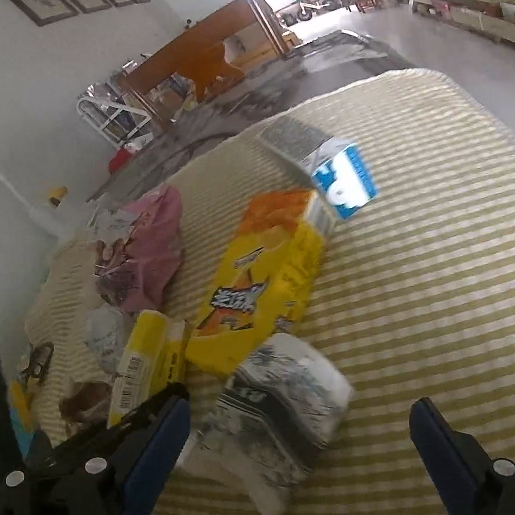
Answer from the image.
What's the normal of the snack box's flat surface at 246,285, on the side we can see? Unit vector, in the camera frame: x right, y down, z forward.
x=-0.57, y=-0.52, z=-0.64
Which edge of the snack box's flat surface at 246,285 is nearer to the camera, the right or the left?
right
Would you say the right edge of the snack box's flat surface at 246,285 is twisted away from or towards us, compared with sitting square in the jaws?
towards
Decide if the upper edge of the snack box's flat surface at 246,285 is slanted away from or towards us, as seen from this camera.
away
